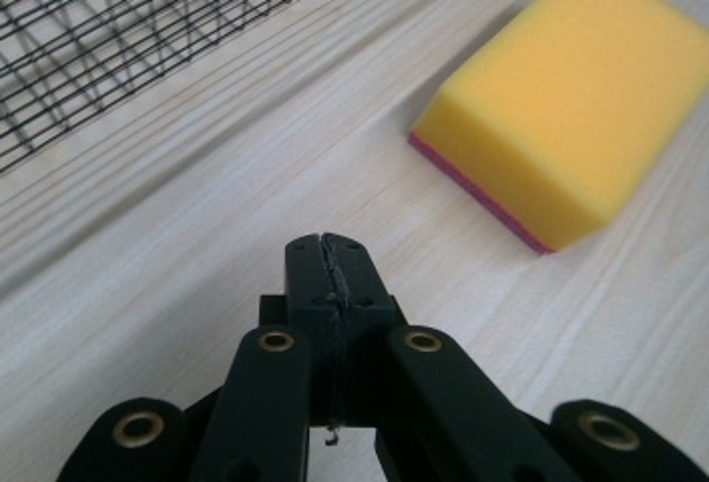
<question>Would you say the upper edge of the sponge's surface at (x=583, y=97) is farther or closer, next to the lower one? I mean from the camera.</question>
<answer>farther</answer>
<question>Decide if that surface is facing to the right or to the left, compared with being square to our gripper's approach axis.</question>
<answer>to the right</answer>
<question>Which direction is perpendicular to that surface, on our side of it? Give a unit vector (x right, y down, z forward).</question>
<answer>x=0.27, y=-0.34, z=-0.90</answer>
